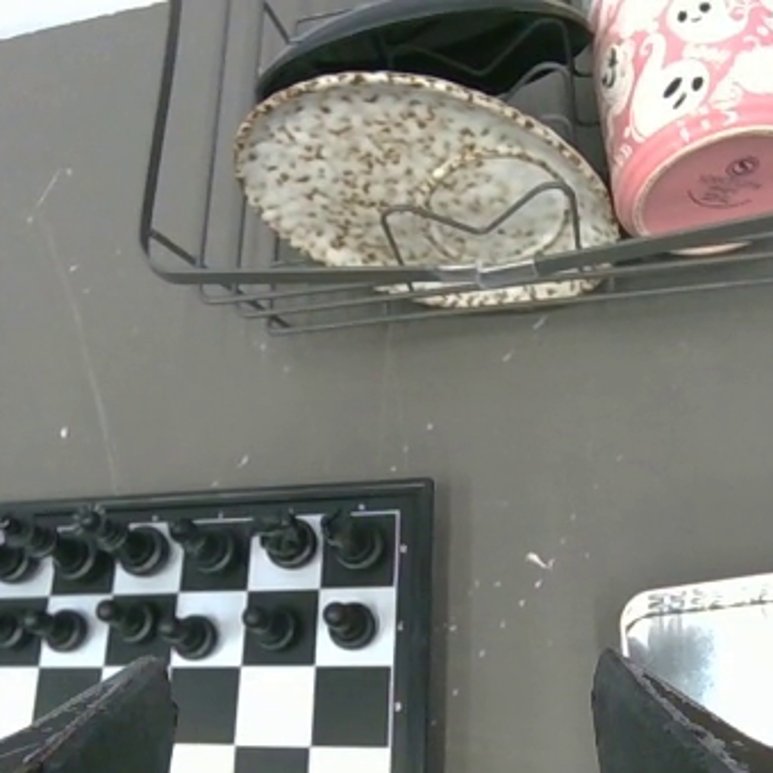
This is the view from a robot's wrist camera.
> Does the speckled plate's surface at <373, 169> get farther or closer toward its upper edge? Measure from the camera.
closer
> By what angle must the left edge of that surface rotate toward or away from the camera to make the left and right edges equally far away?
turn it toward the camera by 3°
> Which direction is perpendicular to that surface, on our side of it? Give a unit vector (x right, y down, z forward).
x=-0.03, y=0.77, z=-0.63
